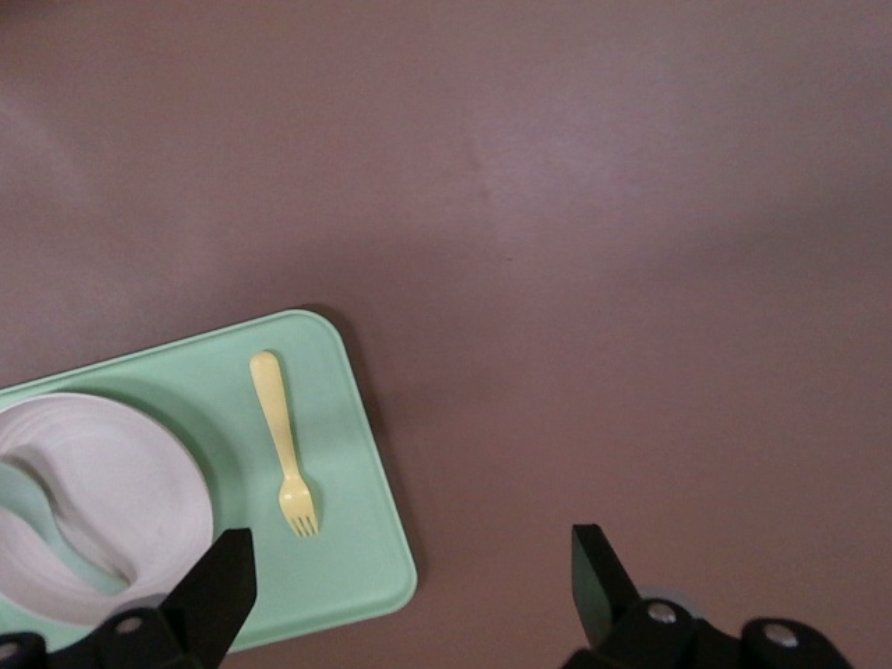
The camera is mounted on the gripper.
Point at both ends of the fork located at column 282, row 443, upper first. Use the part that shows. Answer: column 261, row 351 and column 305, row 537
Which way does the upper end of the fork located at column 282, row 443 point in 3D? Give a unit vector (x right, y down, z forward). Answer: [-0.15, -0.97, -0.20]
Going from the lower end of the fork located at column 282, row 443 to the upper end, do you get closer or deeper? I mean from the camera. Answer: Closer.
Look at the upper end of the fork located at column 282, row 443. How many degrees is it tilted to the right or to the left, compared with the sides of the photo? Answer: To the left by 13 deg.
